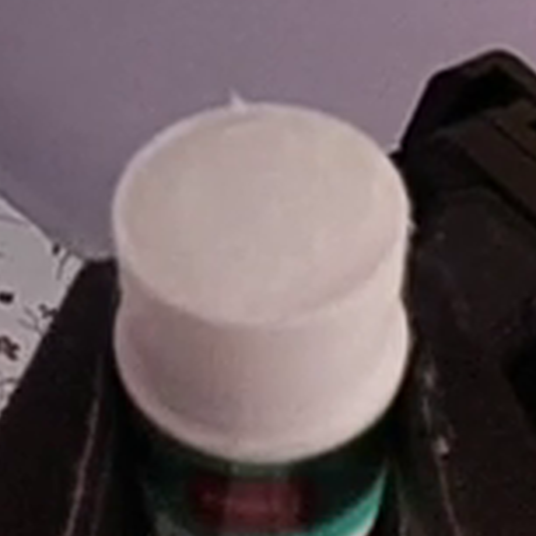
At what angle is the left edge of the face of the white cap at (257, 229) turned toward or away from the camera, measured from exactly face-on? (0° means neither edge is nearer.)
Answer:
away by 6°
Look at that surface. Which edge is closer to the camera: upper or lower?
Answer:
lower
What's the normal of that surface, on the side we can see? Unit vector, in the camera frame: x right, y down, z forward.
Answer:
(-0.08, -0.48, -0.87)
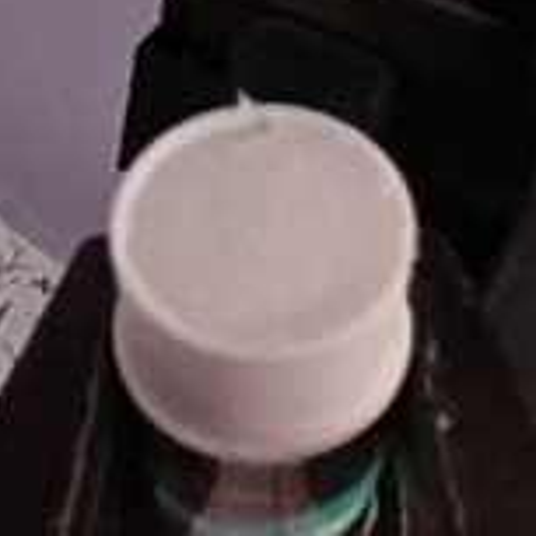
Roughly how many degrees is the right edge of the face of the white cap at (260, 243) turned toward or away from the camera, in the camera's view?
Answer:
toward by 4°
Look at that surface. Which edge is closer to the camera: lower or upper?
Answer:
lower
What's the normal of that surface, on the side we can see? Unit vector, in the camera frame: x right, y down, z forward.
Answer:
(-0.07, -0.23, -0.97)
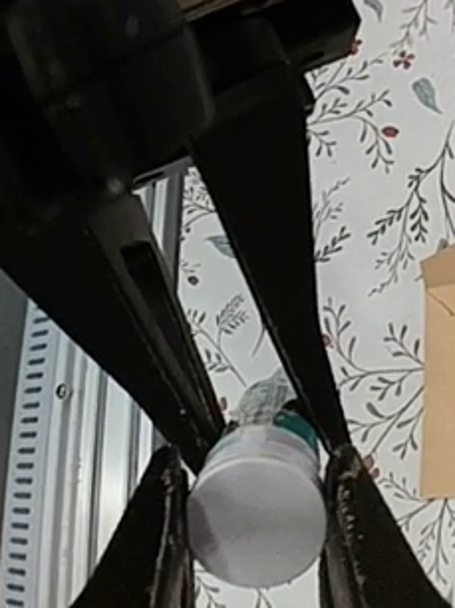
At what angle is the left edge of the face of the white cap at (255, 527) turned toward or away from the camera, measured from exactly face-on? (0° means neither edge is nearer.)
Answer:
away by 7°
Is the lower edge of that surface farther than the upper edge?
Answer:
yes
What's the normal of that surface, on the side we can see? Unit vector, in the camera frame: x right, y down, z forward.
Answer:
(-0.15, 0.09, -0.99)
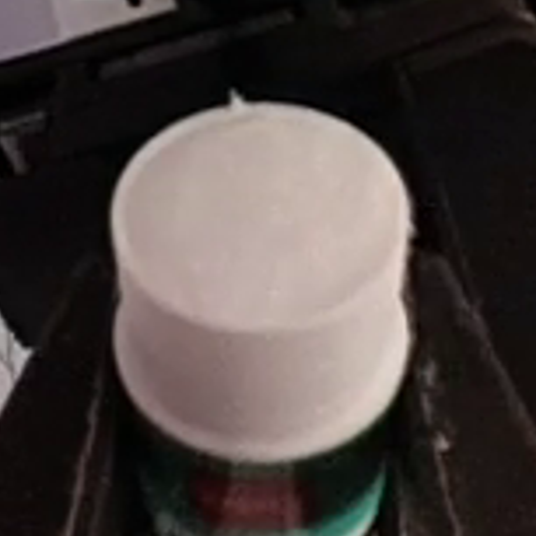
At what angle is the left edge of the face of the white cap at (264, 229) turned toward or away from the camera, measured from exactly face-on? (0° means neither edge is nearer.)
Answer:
away by 1°
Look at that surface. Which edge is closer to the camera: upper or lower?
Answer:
lower
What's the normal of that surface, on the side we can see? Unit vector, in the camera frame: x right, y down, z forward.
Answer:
(-0.02, -0.38, -0.92)
